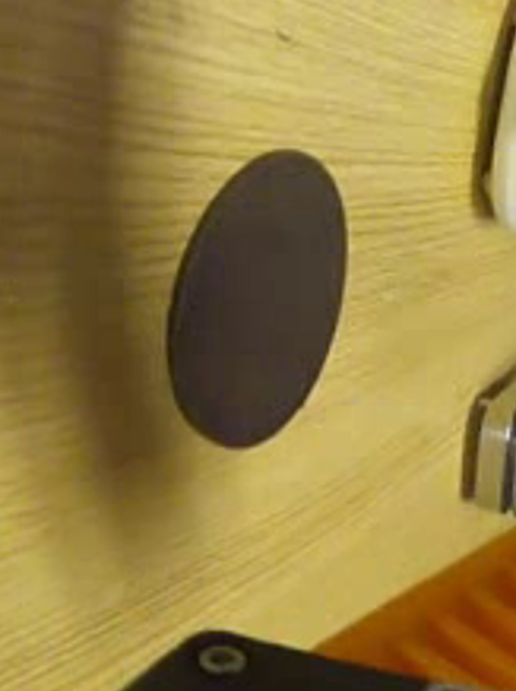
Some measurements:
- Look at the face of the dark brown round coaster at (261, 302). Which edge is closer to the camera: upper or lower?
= Upper
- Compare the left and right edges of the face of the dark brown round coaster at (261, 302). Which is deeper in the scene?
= Right
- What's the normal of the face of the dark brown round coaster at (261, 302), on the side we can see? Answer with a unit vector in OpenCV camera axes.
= (0.85, 0.25, -0.46)
